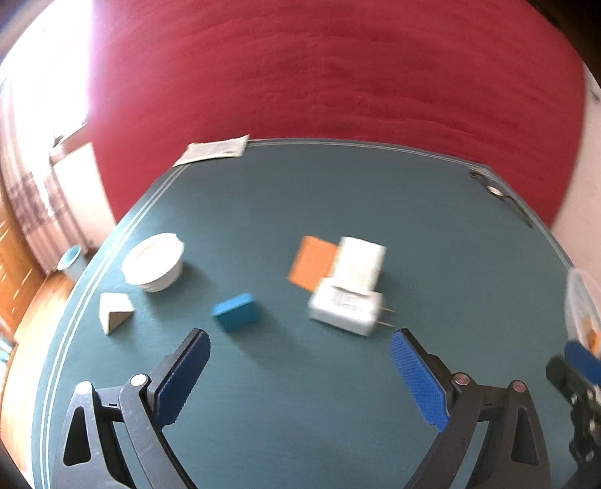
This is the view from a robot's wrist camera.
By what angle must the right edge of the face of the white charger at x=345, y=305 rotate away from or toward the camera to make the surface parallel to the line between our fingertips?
Turn it 6 degrees away from the camera.
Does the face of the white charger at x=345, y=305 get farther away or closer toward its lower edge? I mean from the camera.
Closer.
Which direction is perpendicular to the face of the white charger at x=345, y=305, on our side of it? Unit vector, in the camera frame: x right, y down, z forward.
x=-0.09, y=-0.66, z=-0.75
